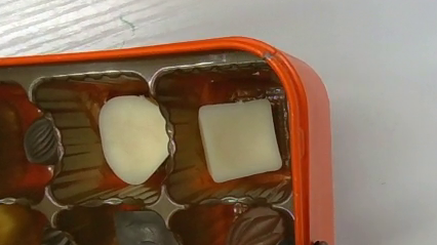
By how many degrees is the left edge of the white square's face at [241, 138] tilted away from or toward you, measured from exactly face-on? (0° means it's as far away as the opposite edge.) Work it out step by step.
Normal (right, down, forward): (-0.08, 0.00, -1.00)
Result: Away from me by 2 degrees.
